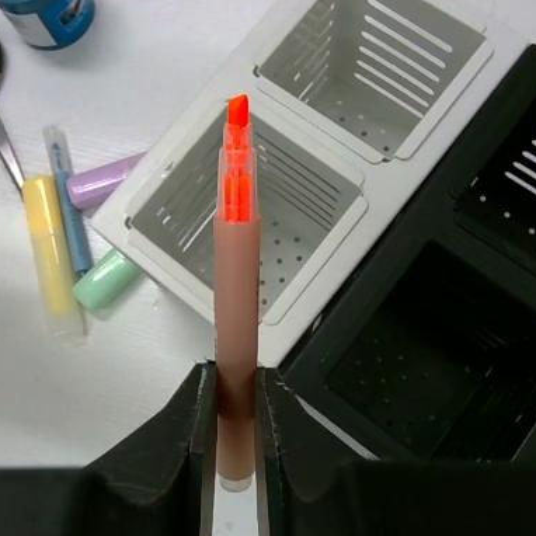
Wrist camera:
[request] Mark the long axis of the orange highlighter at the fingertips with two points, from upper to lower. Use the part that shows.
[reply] [240, 96] and [235, 490]
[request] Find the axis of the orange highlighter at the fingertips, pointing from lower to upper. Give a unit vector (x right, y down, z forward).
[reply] x=0.03, y=-0.96, z=-0.29
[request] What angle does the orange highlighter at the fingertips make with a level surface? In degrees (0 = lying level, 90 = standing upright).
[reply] 31°
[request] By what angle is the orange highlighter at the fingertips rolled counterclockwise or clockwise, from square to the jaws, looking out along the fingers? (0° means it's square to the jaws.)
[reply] 1° clockwise
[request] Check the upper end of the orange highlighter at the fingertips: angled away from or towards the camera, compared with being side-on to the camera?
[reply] towards the camera
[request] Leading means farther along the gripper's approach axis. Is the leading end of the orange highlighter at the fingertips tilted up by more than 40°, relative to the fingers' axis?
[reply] yes
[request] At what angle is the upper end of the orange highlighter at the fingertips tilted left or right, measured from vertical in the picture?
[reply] 1° right
